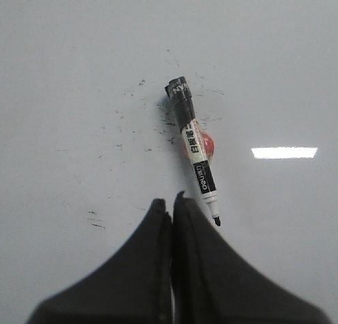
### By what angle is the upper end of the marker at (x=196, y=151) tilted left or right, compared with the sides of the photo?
17° left.

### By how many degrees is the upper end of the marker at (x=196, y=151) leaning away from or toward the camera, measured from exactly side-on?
4° away.

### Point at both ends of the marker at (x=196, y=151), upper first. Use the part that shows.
(x=174, y=79) and (x=219, y=225)

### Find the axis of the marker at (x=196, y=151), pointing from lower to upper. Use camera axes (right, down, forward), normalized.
x=-0.28, y=-0.96, z=0.06

